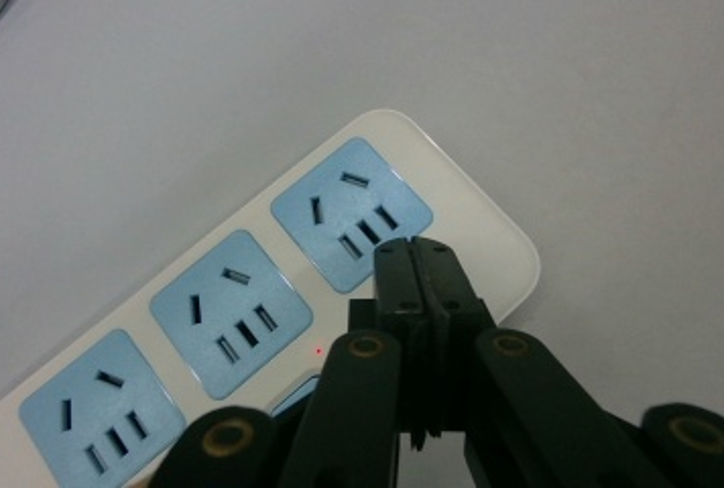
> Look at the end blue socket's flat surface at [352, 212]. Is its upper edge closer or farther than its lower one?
farther
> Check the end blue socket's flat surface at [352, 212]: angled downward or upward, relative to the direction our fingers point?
up
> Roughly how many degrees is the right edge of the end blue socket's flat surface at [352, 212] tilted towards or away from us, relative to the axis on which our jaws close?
towards by 2°
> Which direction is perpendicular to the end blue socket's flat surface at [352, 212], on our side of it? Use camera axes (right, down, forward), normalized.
(-0.06, -0.26, -0.96)
